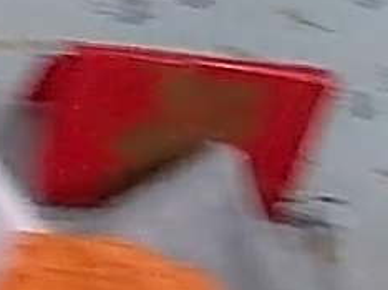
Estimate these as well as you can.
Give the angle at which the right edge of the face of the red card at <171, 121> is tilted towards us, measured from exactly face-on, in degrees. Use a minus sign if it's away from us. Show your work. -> Normal (right, down, forward): (0.34, 0.42, -0.84)
Result: -21
